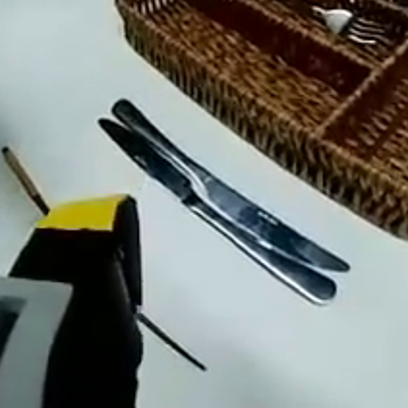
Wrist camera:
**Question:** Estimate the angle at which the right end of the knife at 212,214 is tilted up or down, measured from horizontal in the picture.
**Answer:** Down by 40°

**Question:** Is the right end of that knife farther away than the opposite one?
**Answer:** No

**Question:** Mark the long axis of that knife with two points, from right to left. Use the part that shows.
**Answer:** 330,300 and 106,113

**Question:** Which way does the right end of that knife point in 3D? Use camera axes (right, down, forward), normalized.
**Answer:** [0.68, 0.58, -0.46]

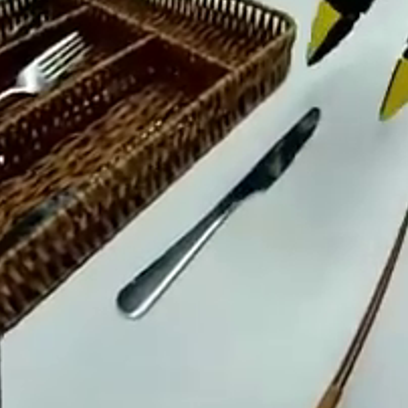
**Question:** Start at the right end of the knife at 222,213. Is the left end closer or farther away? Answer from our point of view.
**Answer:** Closer

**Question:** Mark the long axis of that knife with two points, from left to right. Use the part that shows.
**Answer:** 120,309 and 321,113

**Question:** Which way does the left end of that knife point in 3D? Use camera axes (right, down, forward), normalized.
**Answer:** [-0.65, 0.60, -0.46]

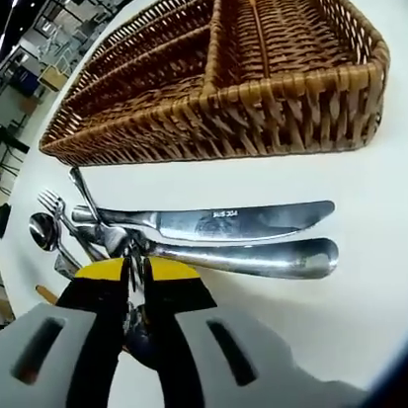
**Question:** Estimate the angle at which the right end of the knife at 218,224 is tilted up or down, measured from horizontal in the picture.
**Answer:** Up by 1°

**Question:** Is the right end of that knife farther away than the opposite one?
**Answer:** No

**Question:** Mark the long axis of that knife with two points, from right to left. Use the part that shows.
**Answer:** 334,215 and 98,218

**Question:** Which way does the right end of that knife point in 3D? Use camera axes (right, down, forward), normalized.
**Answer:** [0.89, -0.04, -0.44]

